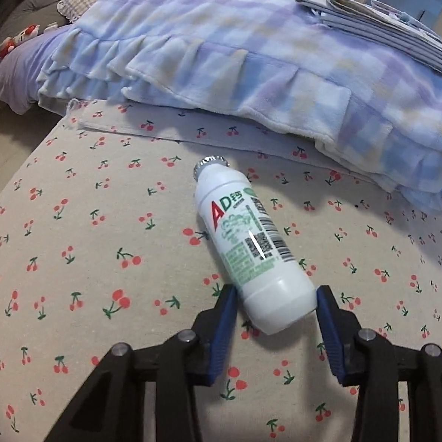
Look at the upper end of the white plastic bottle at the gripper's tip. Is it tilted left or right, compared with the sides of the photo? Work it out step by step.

Ends: upper (x=205, y=157); lower (x=293, y=323)
Result: left

